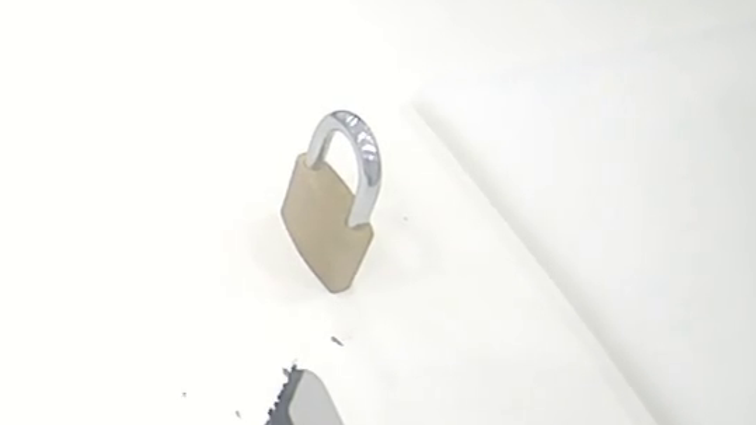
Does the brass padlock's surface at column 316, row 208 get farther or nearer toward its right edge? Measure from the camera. nearer
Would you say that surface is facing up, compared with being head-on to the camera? nope
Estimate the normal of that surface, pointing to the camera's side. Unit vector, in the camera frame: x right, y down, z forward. [-0.79, 0.17, -0.59]
